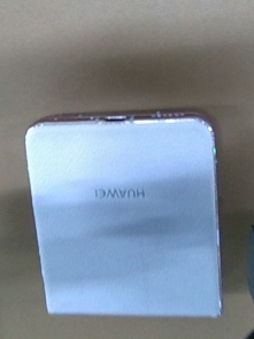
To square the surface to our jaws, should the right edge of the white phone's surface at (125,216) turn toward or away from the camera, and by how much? Turn it 4° away from the camera
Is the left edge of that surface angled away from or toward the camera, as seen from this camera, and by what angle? 7° away
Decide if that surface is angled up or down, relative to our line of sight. Down
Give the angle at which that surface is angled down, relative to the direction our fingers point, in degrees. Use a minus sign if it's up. 5
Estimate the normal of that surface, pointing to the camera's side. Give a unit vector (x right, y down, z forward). [-0.10, 0.38, -0.92]
